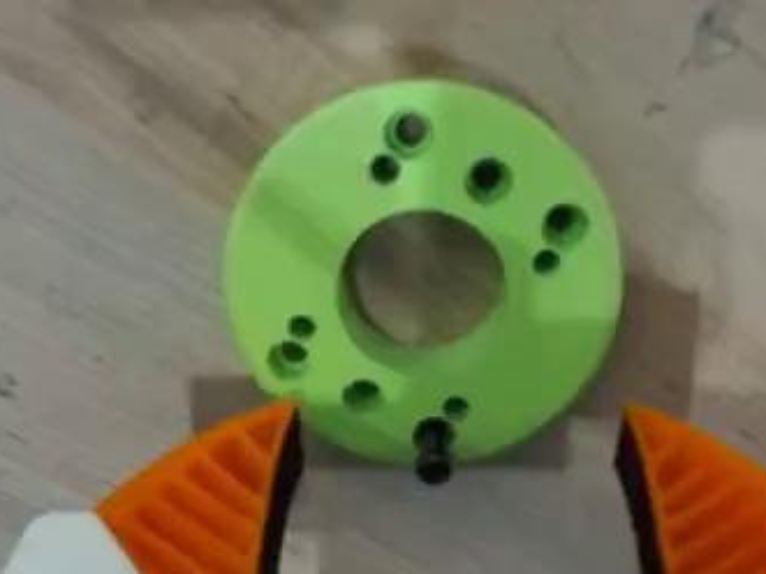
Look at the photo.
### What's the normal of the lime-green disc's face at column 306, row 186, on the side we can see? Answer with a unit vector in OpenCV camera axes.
x=-0.07, y=0.28, z=-0.96

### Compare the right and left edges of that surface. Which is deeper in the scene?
the left edge

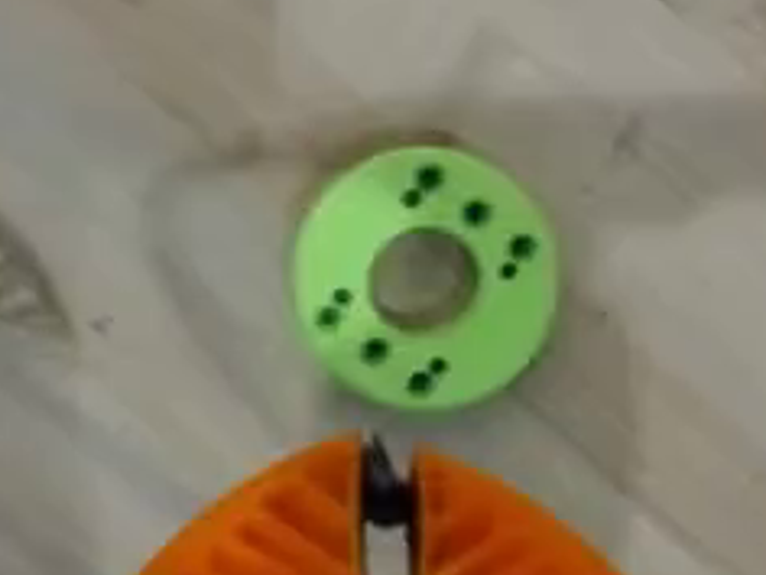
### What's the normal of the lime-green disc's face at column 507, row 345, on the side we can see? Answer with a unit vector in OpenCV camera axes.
x=0.03, y=0.14, z=-0.99

